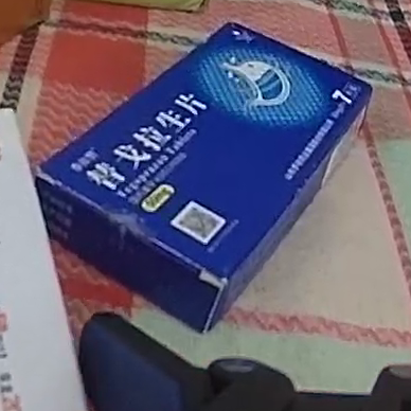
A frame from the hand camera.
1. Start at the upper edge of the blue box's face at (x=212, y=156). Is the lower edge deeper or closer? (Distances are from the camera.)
closer
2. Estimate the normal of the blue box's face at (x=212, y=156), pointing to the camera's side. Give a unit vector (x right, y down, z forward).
(0.21, -0.73, -0.65)
